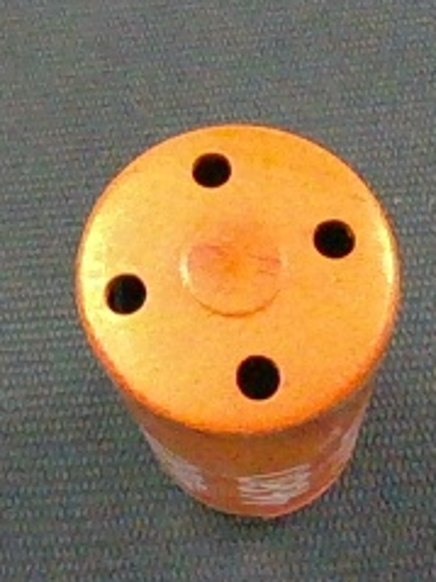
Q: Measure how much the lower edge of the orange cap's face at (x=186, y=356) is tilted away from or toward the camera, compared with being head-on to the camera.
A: Toward the camera by 18°
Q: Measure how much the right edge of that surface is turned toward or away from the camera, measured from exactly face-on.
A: Toward the camera by 3°
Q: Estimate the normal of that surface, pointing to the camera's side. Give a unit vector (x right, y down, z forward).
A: [-0.02, -0.37, -0.93]
